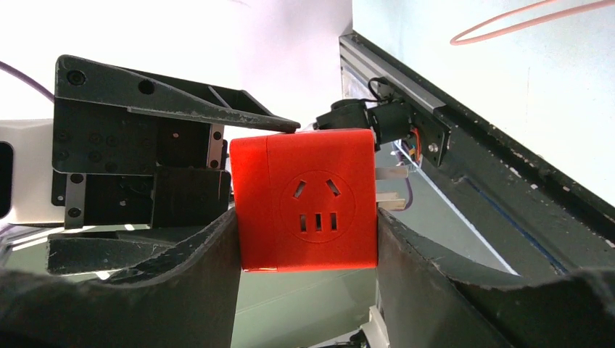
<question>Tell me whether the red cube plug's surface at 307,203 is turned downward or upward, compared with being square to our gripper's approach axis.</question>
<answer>Up</answer>
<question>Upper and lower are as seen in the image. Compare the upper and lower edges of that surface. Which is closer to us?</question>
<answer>Upper</answer>
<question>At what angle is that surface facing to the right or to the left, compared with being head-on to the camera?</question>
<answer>2° left</answer>
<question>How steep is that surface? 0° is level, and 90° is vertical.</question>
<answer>77°</answer>
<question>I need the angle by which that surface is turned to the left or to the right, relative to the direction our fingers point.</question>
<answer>2° left</answer>
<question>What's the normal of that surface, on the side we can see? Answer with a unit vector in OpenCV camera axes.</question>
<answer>(-0.04, 0.10, -0.99)</answer>
